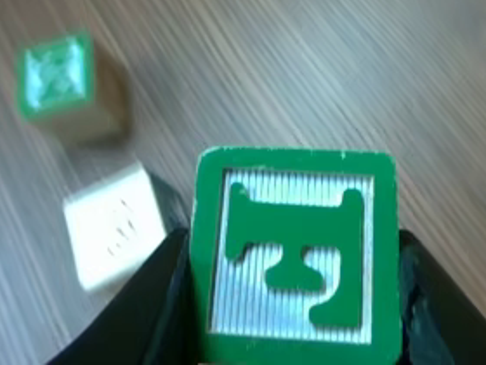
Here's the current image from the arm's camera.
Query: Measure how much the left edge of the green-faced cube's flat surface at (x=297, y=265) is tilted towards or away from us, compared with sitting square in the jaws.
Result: 4° away from us.
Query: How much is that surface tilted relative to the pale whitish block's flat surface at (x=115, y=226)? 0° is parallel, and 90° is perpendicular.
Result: 3°.
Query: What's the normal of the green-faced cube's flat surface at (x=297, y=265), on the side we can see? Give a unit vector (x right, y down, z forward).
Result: x=-0.15, y=-0.19, z=-0.97
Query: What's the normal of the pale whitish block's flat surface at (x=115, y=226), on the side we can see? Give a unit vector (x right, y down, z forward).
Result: x=-0.19, y=-0.22, z=-0.96
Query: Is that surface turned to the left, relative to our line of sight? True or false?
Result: True.
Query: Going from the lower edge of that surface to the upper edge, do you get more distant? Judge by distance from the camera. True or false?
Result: True.
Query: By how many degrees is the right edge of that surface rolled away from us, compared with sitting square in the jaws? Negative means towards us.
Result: -6
